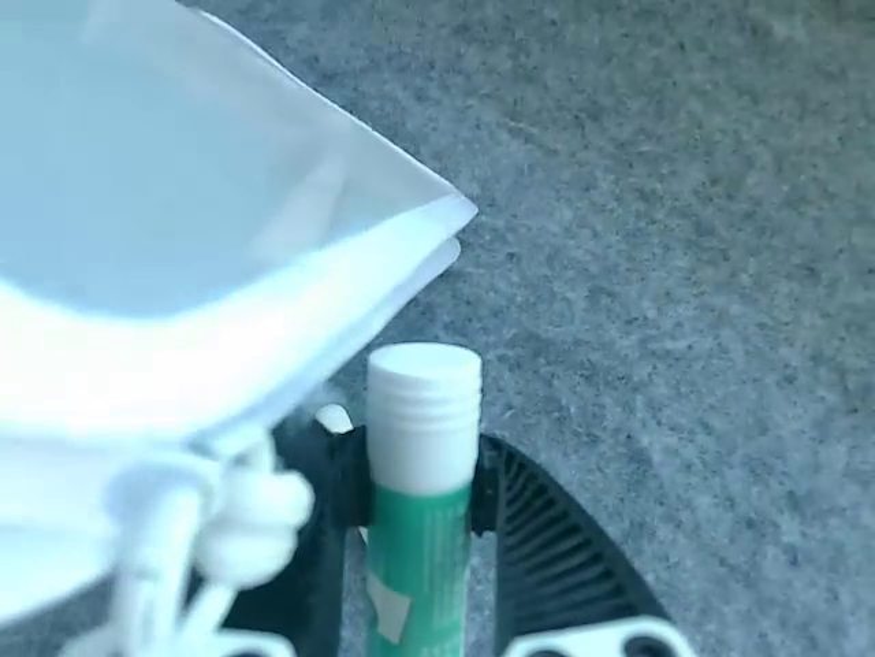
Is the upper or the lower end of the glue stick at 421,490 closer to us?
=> The upper end
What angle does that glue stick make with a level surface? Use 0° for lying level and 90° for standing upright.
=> 25 deg
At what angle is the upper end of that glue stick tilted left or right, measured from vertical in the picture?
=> Right by 1 deg
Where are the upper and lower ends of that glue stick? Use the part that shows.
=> 424,343 and 418,656
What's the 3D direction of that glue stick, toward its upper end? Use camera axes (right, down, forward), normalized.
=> x=0.02, y=-0.99, z=-0.10
